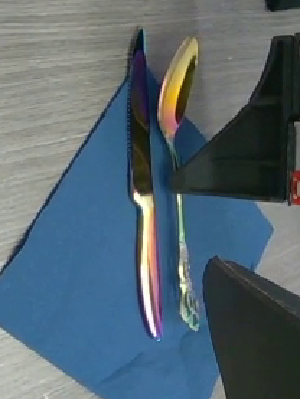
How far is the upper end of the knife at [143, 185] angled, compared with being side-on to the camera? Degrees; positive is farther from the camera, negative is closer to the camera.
-4
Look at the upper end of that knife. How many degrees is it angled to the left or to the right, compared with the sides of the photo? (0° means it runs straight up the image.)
to the left by 3 degrees
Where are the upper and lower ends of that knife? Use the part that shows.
[134, 31] and [151, 339]
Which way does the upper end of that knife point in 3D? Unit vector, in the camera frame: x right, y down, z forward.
(-0.05, -0.99, -0.09)
